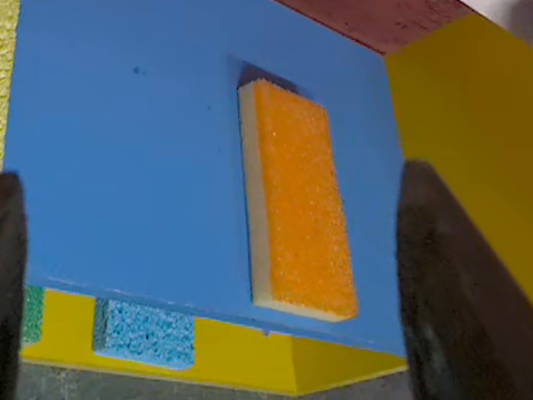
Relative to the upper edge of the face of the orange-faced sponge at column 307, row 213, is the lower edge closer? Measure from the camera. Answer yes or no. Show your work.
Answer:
Normal (right, down, forward): x=0.72, y=-0.26, z=-0.65
Result: Yes
